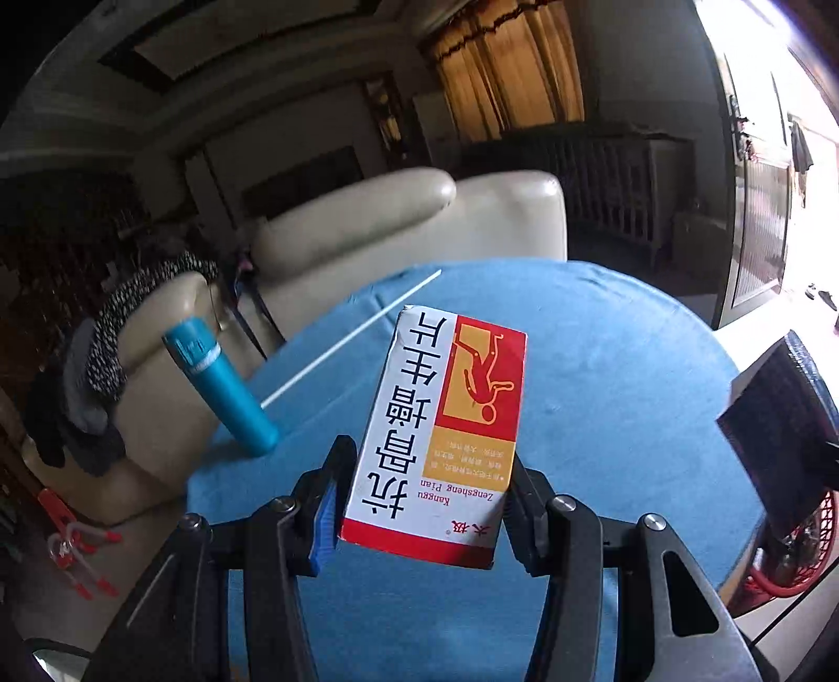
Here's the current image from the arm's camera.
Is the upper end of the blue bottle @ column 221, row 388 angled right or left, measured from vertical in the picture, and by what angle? 36° left.
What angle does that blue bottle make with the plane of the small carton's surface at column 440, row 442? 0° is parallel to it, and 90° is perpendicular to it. 56°.
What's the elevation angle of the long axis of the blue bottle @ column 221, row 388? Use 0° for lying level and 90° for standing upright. 89°.
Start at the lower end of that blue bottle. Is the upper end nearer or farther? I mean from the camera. Nearer.
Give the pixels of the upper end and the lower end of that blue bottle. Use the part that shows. column 178, row 322 and column 270, row 450
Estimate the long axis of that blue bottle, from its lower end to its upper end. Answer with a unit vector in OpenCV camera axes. x=-0.27, y=-0.81, z=-0.52
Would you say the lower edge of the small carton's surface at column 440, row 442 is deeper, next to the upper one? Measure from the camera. No.
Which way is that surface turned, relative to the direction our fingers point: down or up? Up.
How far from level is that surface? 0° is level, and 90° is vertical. 33°.
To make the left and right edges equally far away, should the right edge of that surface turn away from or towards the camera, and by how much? Turn it 5° towards the camera.
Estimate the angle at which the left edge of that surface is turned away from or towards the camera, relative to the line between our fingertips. 0°.
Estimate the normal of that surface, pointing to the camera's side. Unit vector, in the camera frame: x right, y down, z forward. x=0.02, y=-0.46, z=-0.89
